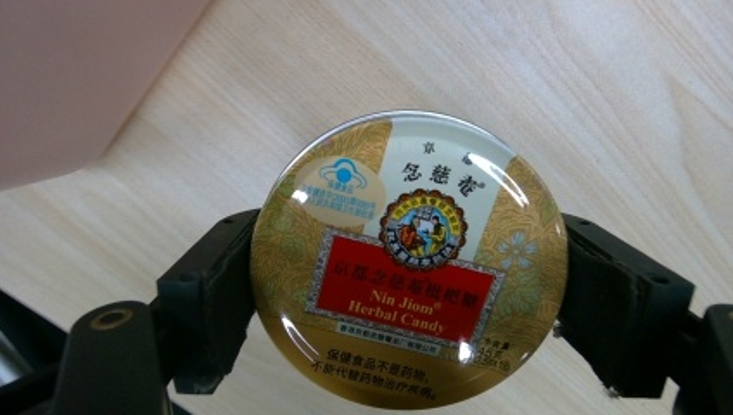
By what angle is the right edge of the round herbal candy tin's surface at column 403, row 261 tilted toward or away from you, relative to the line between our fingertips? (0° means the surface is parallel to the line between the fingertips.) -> 1 degree toward.
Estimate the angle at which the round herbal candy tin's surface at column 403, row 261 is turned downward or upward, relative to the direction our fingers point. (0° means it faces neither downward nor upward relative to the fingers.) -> 5 degrees up.
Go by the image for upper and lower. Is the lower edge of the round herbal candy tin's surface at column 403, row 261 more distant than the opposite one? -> Yes.
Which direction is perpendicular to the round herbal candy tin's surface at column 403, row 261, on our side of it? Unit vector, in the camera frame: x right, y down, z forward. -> x=-0.02, y=0.22, z=-0.98
